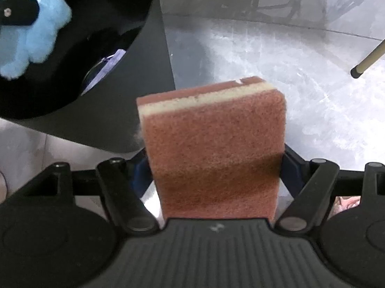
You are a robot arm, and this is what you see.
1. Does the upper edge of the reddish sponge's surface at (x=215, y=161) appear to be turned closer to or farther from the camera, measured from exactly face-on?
closer
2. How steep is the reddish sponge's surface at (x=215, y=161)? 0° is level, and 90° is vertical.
37°
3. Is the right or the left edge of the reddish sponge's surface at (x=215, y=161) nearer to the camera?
left
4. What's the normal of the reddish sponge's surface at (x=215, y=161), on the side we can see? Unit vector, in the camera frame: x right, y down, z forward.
(0.16, 0.46, -0.87)
